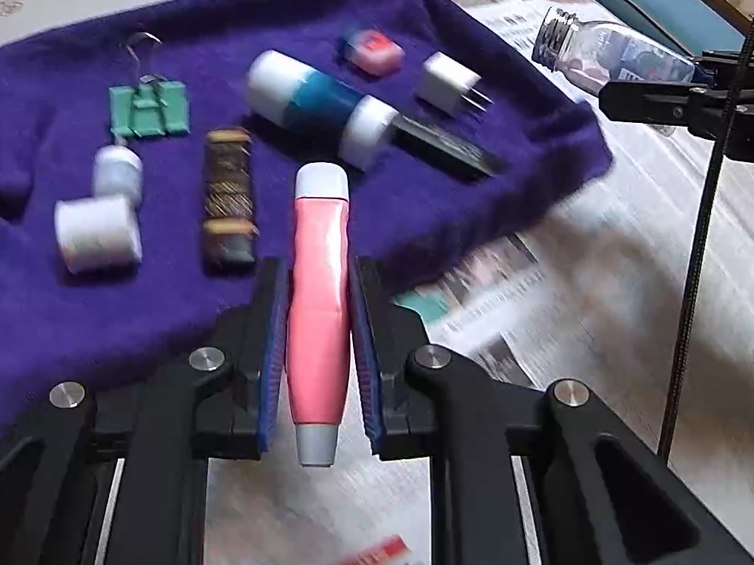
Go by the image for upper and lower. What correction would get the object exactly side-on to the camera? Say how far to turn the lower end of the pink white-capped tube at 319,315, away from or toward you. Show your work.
Ends: lower 315,467; upper 323,162
Axis, upper to lower (right, down, forward): (0.03, 0.95, -0.30)
Result: turn it away from me by 15°
